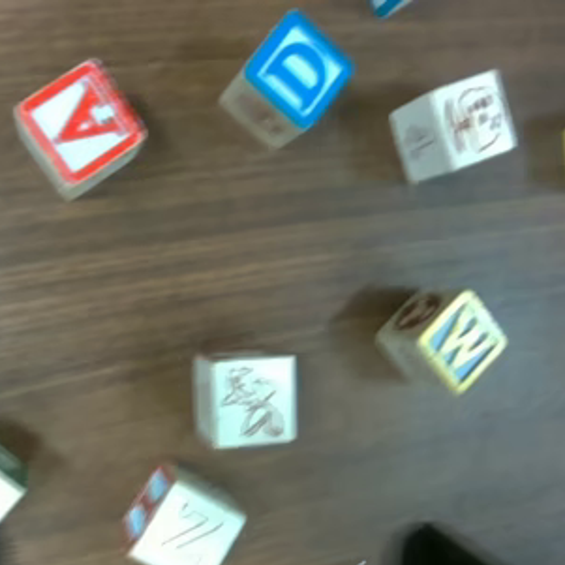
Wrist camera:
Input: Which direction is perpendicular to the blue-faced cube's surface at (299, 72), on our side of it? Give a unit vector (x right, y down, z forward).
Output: x=0.33, y=-0.03, z=-0.94
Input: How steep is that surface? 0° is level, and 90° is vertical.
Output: 1 degree
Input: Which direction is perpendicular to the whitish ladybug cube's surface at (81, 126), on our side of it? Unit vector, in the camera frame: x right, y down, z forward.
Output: x=0.38, y=-0.06, z=-0.92
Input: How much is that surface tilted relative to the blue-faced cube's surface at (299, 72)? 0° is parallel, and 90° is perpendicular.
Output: 4 degrees
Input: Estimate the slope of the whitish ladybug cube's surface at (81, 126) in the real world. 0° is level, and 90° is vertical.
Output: 3 degrees
